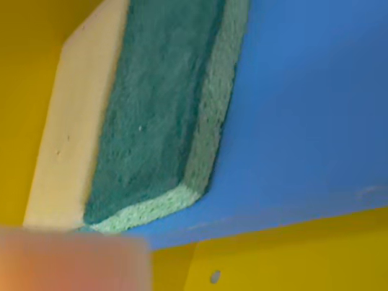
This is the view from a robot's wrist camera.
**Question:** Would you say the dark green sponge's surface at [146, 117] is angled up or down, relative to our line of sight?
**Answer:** Up.

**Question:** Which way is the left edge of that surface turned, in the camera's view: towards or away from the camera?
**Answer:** Away.

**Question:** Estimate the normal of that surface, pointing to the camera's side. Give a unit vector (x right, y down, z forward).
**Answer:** [-0.69, -0.47, -0.55]

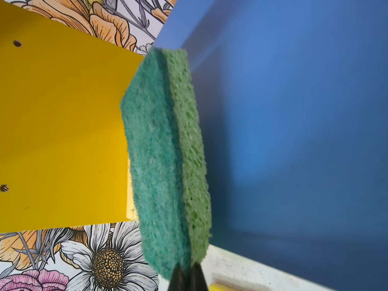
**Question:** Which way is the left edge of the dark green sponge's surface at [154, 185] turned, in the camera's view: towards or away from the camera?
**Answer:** Away.

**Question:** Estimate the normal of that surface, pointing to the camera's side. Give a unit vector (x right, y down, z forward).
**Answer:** [-0.77, 0.00, -0.64]

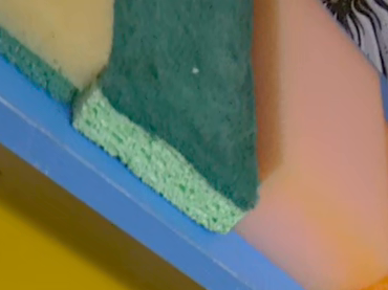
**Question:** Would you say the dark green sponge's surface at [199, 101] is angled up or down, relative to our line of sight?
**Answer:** Up.

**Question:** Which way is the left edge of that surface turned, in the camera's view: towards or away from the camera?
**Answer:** Towards.

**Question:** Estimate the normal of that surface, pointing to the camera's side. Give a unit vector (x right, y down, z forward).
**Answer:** [0.70, -0.56, -0.45]

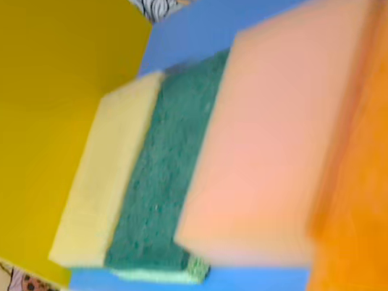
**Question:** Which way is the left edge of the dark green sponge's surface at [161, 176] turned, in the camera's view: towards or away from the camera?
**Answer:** Away.

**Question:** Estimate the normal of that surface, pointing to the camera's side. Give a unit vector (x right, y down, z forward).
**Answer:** [-0.68, -0.51, -0.54]

